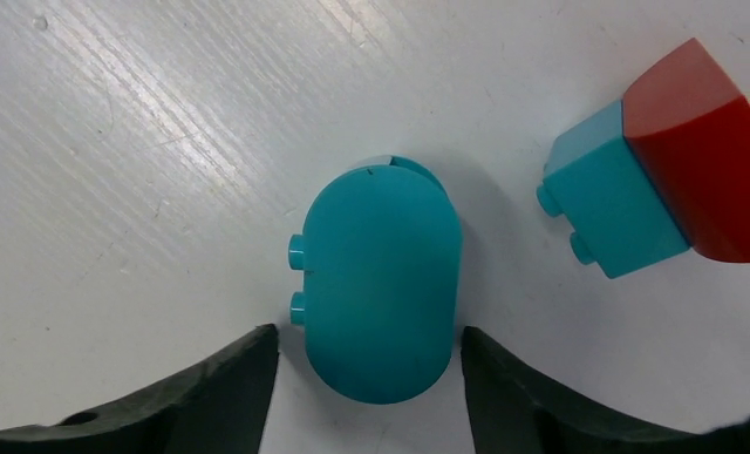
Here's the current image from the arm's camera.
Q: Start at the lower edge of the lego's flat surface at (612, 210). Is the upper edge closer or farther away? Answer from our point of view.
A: closer
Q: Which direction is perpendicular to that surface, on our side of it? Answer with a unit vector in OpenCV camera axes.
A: (-0.45, 0.44, -0.78)
